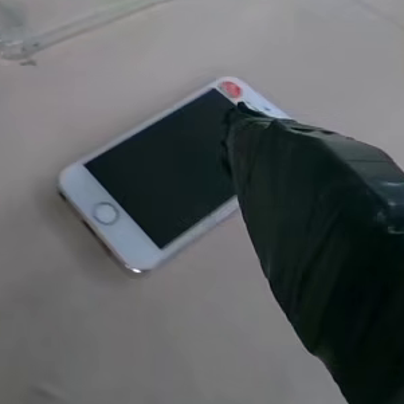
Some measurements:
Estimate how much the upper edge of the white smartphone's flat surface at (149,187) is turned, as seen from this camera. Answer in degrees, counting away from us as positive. 32
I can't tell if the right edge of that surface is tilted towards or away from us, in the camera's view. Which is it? away
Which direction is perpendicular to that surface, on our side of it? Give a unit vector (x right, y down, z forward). (0.30, -0.50, -0.81)
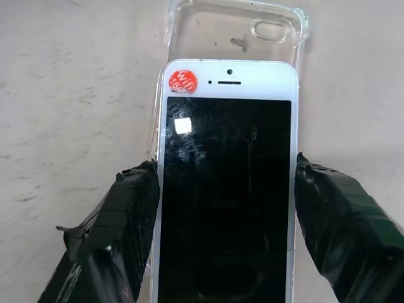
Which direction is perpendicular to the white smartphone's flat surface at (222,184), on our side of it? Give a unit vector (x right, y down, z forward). (-0.01, -0.05, -1.00)
